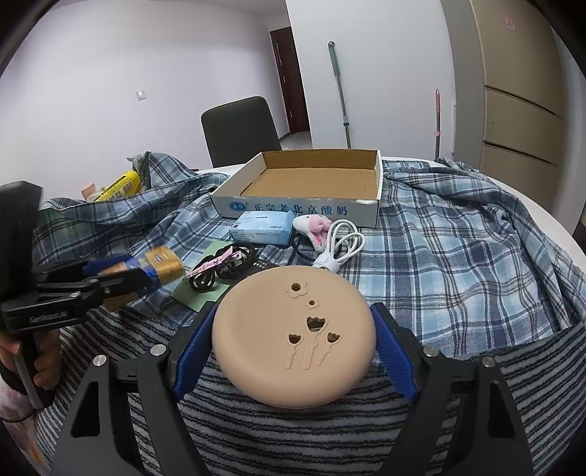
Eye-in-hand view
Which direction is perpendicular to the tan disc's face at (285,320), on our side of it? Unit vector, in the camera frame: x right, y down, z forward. (0.02, -0.81, -0.58)
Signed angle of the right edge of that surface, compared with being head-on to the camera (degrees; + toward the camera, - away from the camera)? 0
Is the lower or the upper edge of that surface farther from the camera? the upper edge
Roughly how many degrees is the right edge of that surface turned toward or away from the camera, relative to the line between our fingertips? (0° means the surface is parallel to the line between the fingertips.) away from the camera by 1°
